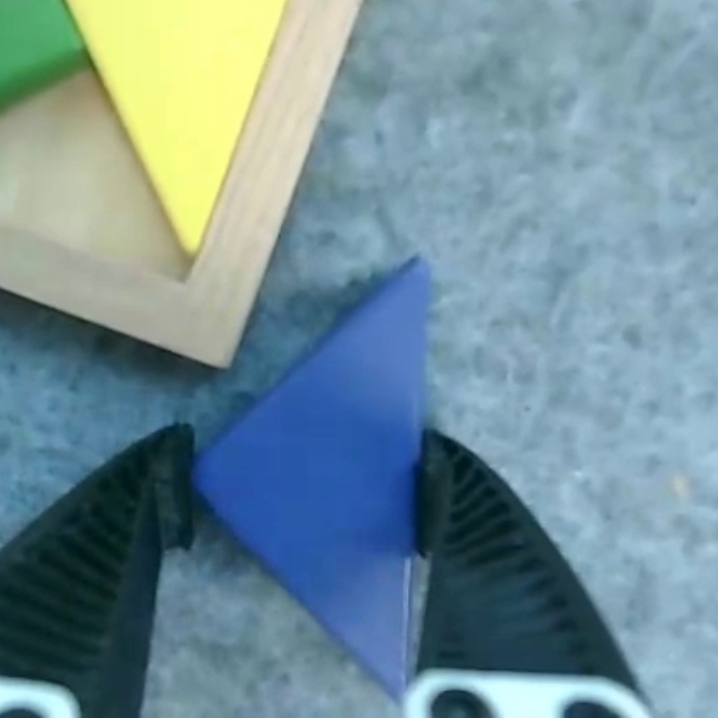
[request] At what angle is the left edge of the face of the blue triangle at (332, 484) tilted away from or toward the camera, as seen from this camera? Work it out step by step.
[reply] Normal (right, down, forward): (0.05, 0.12, -0.99)
Result: Toward by 1°
